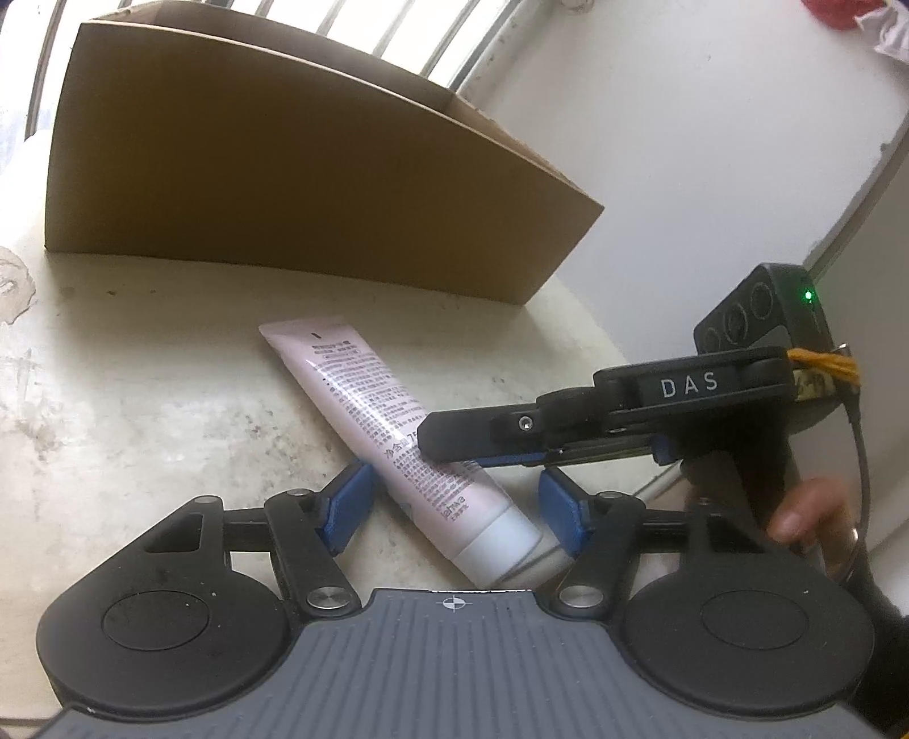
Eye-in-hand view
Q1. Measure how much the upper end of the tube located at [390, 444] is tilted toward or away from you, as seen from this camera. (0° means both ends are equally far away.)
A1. away by 21 degrees

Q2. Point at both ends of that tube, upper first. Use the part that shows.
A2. [277, 311] and [512, 570]

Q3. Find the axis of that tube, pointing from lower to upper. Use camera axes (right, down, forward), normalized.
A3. [-0.68, -0.65, 0.33]

